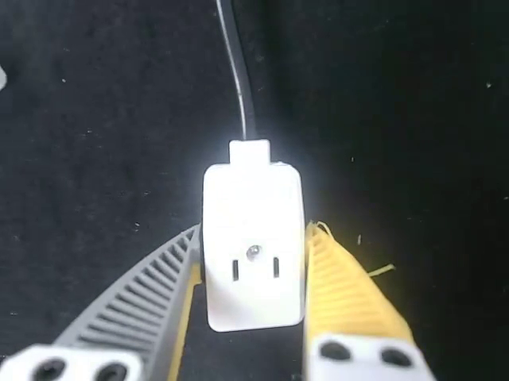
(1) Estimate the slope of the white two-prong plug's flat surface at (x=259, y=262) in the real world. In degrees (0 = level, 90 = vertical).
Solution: 7 deg
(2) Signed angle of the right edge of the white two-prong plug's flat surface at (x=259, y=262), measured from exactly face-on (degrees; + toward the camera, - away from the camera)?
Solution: -1
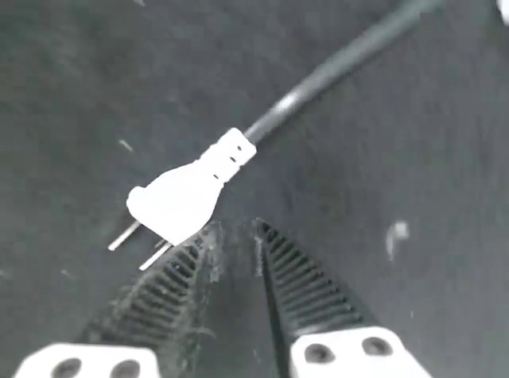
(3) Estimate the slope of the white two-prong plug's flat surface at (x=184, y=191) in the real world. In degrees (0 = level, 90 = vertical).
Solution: 4 deg
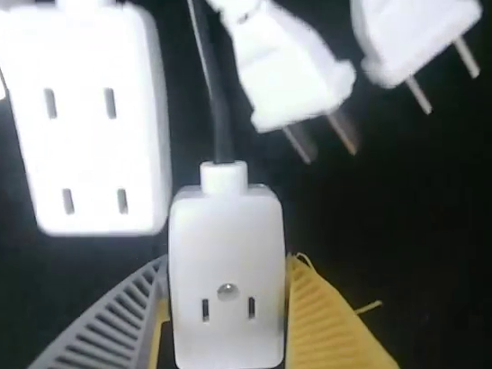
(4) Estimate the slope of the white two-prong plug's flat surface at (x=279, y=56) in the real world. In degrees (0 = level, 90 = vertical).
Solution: 30 deg
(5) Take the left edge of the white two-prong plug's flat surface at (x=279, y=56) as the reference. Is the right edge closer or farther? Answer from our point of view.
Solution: closer
